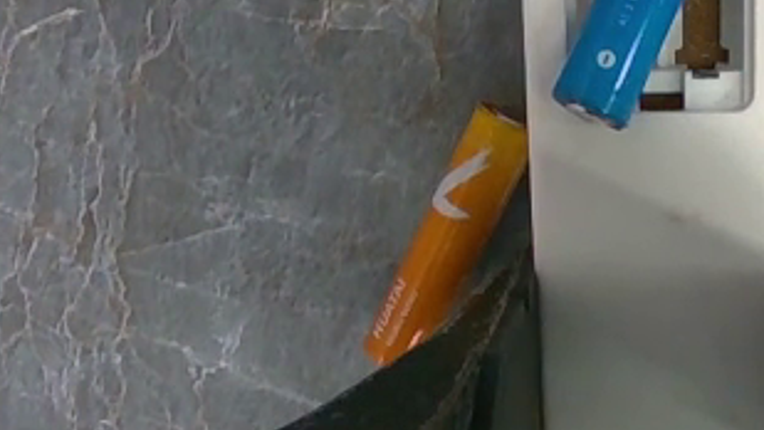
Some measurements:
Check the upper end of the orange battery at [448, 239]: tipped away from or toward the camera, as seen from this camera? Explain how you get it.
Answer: Ends: upper [510, 118]; lower [384, 365]
Axis, lower to upper (right, down, forward): [0.38, -0.82, -0.42]
Result: Toward.
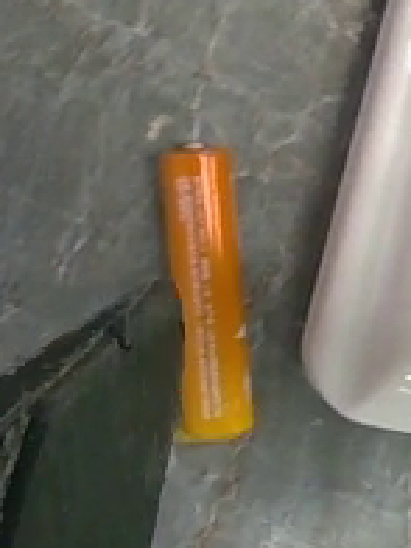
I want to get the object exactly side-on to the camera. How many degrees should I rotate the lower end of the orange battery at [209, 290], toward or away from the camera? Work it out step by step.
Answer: Ends: lower [224, 440]; upper [195, 143]
Axis, upper to lower (right, down, forward): [0.10, 0.99, 0.12]
Result: Turn it 8 degrees toward the camera.
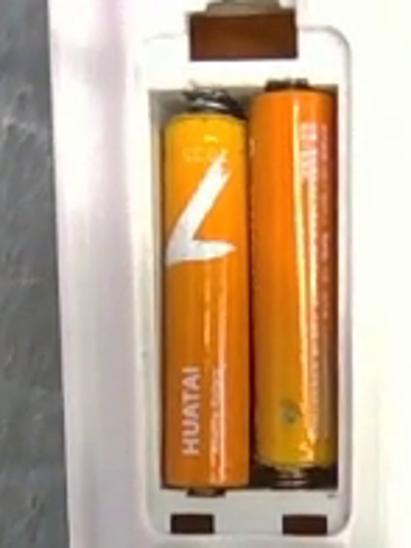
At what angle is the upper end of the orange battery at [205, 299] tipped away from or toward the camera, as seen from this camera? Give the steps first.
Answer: Ends: upper [203, 93]; lower [206, 490]
Axis, lower to upper (right, down, forward): [0.00, -0.99, 0.12]
Result: 6 degrees away.
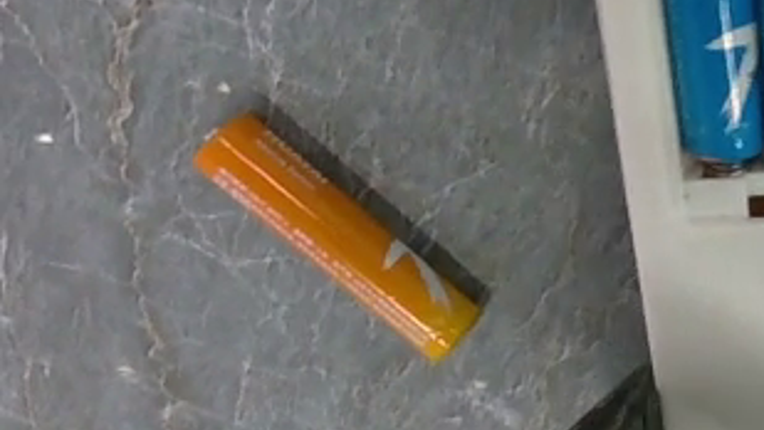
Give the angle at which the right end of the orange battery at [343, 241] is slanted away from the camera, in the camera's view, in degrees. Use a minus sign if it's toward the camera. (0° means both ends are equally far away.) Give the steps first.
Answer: Ends: right [460, 339]; left [214, 133]
Axis, left to right (right, down, forward): [0.73, 0.68, -0.01]
Result: -1
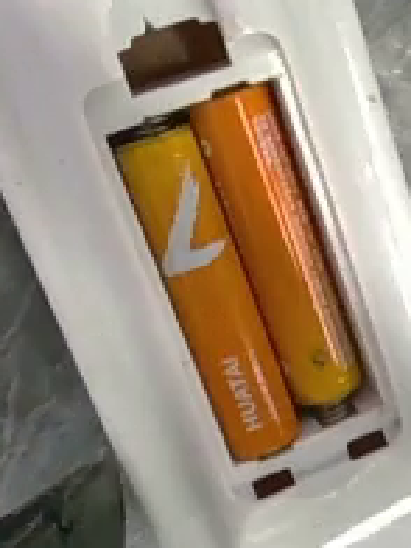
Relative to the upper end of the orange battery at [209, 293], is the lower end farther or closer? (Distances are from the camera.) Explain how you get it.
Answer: Ends: lower [271, 453]; upper [146, 129]
Axis, upper to lower (right, down, forward): [0.35, 0.91, 0.22]
Result: Farther.
